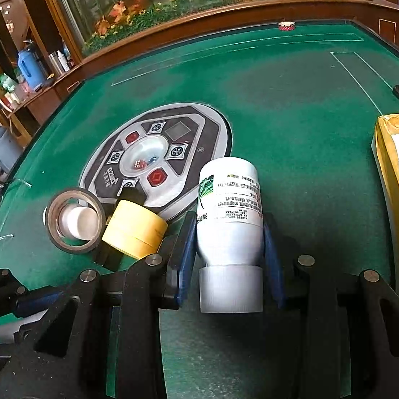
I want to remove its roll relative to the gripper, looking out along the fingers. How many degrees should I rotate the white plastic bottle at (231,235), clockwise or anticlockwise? 0 degrees
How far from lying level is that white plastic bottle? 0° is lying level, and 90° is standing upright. 12 degrees
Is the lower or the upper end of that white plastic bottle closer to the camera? the lower end
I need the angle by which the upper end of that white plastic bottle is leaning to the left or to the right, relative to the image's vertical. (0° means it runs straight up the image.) 0 degrees
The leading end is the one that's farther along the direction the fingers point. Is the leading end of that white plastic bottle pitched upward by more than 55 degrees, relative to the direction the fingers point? no
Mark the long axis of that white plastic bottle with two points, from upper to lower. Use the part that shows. (230,156) and (231,313)
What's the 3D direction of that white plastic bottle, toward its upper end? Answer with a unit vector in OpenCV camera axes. [0.05, -0.94, 0.34]
